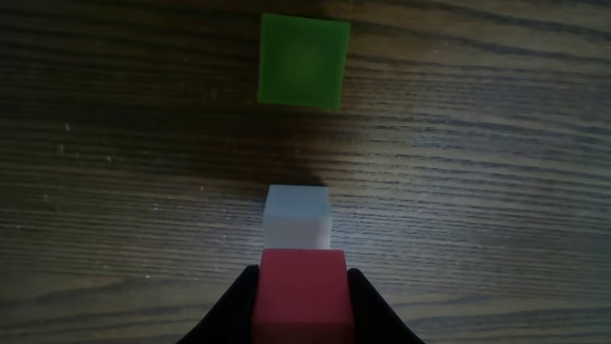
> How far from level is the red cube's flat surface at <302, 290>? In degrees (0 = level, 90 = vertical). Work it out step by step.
Normal (right, down, forward): [0.04, -0.87, -0.49]
Up: [0.01, 0.37, -0.93]
Result: 83 degrees
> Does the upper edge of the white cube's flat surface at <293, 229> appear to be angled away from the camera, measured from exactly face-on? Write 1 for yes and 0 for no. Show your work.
Normal (right, down, forward): [-0.01, 0.20, -0.98]
Result: 0
